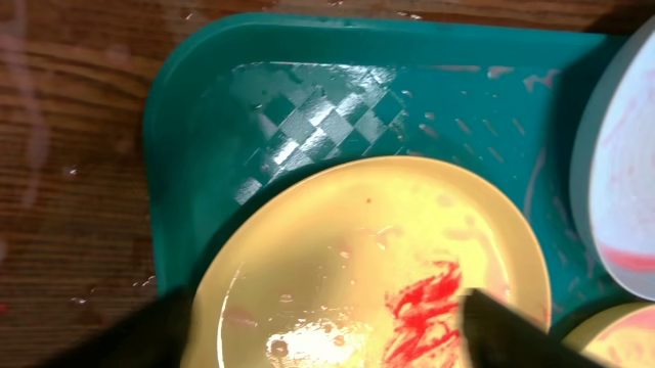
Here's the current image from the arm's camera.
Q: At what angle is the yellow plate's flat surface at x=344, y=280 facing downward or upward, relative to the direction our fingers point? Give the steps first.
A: Normal (right, down, forward): [0.22, 0.16, -0.96]
Fingers: [0.01, -0.44, 0.90]
Result: Up by 16°
